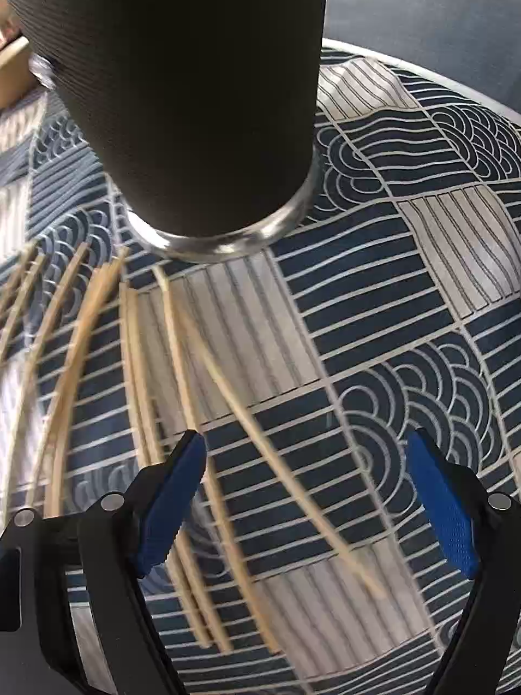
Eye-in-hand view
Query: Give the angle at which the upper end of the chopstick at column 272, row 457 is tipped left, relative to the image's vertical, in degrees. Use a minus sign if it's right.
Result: 35
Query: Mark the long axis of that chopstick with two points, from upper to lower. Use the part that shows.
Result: column 174, row 304 and column 382, row 597
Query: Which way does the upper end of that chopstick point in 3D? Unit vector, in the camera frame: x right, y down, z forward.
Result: (-0.55, -0.81, 0.22)
